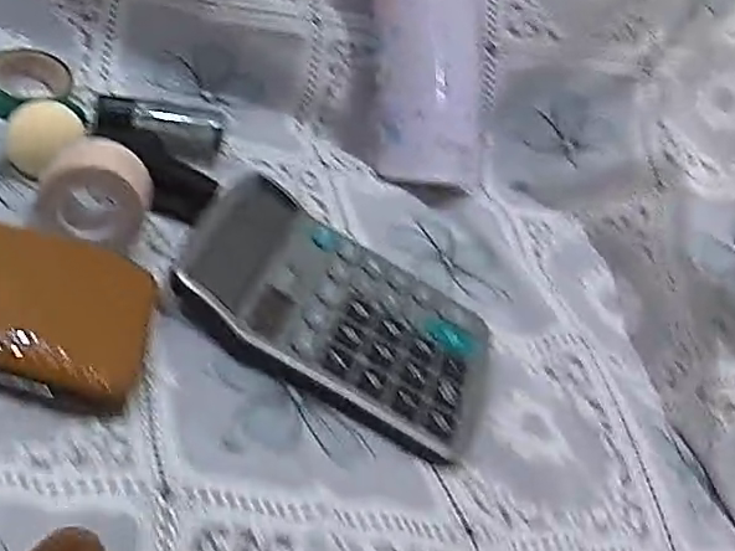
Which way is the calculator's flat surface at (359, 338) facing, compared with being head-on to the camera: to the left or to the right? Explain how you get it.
Normal (right, down, forward): (0.44, -0.74, -0.51)
Result: to the right
